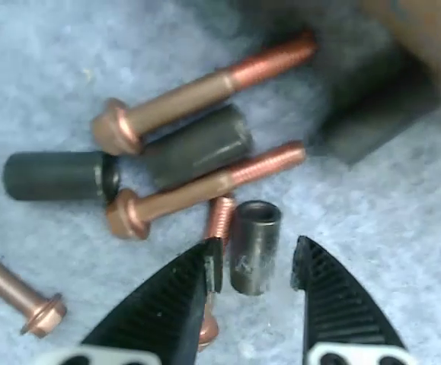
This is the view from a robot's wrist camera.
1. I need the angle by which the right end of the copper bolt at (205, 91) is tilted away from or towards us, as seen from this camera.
5° towards.
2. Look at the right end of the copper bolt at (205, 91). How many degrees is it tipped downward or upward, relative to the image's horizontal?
24° up.
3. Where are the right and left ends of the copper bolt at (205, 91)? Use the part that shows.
(315, 41) and (96, 140)
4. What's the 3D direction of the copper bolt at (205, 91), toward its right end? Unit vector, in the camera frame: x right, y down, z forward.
x=0.91, y=-0.39, z=-0.15
